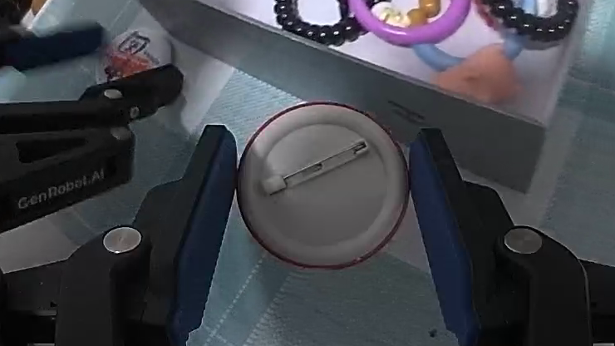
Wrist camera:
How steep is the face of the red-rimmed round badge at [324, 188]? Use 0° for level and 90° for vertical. 21°.
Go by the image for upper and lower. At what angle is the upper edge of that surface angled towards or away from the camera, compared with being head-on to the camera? 7° away from the camera.
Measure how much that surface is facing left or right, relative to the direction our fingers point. 4° right.
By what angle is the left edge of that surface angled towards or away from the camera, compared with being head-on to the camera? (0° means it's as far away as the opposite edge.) 3° towards the camera.
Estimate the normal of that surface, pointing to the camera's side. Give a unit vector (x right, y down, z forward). x=0.02, y=-0.16, z=-0.99
